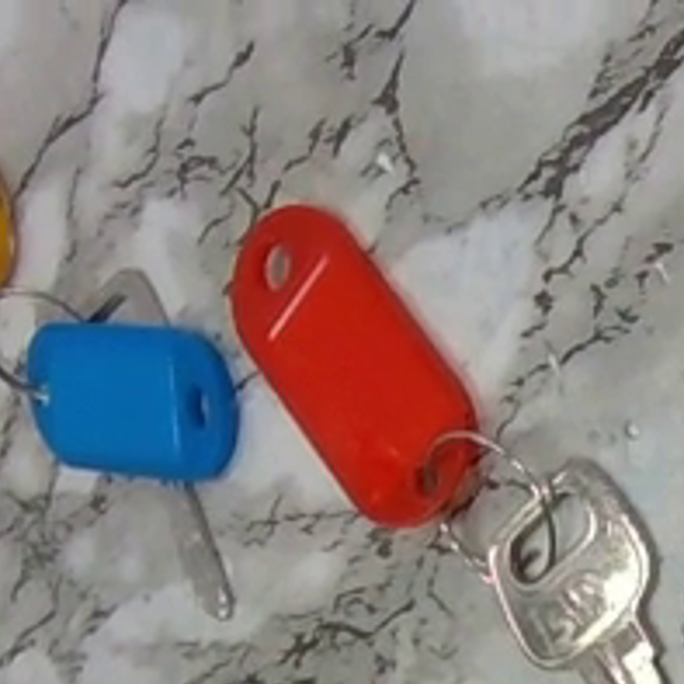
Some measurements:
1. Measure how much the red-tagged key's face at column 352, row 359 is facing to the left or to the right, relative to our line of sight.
To the left by 47 degrees
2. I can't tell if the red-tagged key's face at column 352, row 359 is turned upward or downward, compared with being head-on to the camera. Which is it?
Upward
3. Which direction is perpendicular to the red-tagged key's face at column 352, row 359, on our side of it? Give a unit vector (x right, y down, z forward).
(-0.73, -0.16, -0.67)
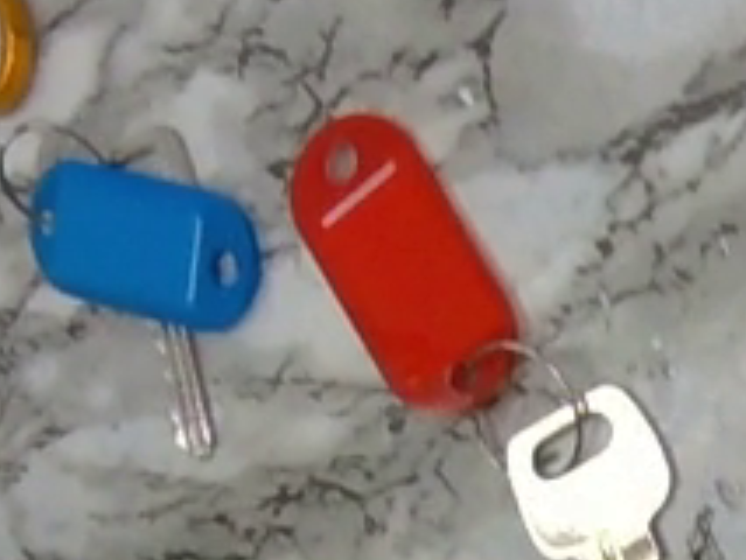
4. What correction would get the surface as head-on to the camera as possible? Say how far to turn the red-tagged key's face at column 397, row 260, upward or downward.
Turn it downward by 15 degrees
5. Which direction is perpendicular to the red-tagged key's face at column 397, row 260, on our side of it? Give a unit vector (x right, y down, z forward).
(-0.56, -0.21, -0.80)
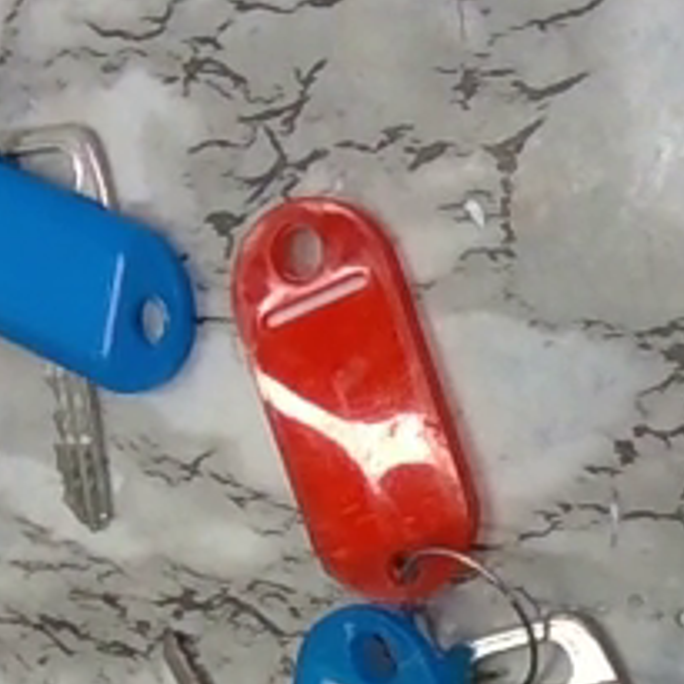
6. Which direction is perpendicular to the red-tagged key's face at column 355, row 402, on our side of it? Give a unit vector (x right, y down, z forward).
(-0.51, -0.05, -0.86)
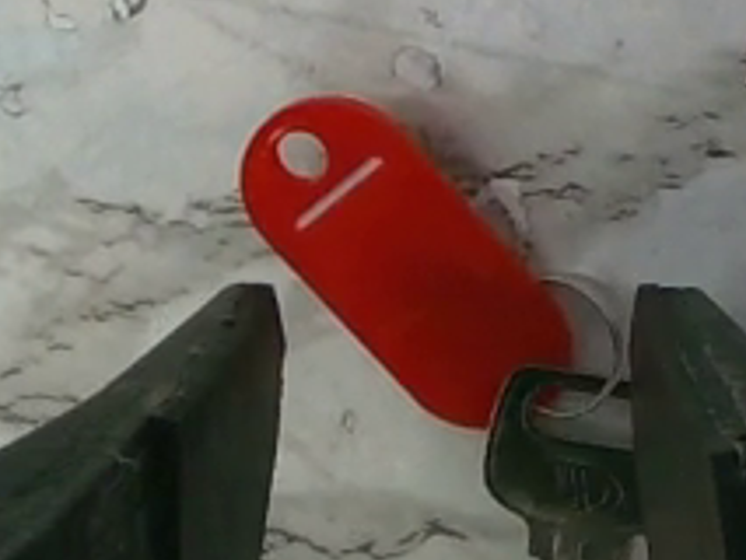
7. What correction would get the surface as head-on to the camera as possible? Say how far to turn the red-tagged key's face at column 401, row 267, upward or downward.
Turn it upward by 22 degrees
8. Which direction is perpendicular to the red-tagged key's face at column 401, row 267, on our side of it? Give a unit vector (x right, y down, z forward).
(-0.20, 0.37, -0.91)
